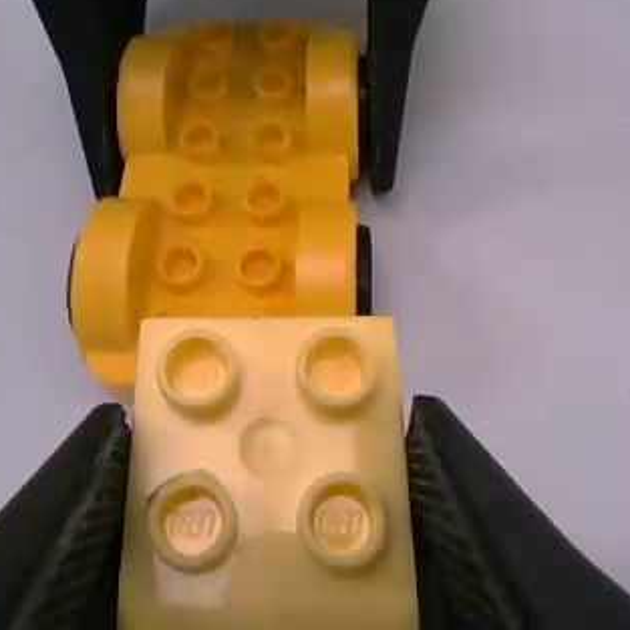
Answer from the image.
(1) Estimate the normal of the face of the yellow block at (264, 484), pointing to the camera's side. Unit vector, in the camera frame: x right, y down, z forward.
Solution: x=0.04, y=-0.34, z=-0.94
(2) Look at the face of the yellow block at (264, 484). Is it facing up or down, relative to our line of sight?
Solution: Up.
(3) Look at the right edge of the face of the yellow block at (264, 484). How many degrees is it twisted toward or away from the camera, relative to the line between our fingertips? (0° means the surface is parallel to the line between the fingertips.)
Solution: 0 degrees.
